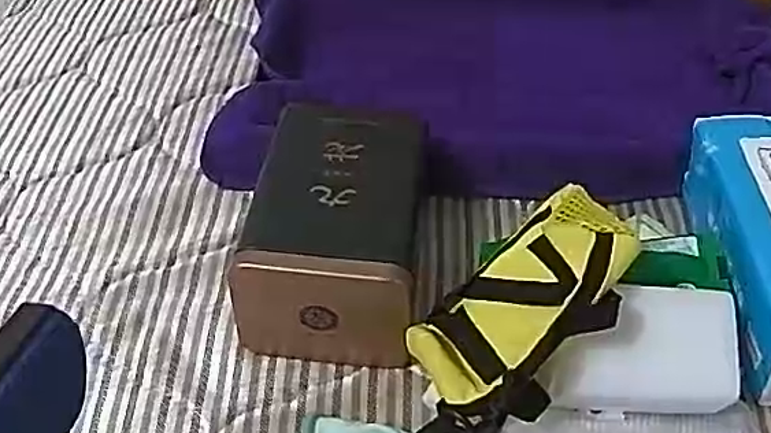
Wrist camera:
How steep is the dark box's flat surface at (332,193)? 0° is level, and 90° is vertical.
1 degree
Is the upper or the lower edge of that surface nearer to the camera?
The lower edge
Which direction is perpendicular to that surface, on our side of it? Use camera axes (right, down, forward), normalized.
x=-0.01, y=-0.71, z=-0.70
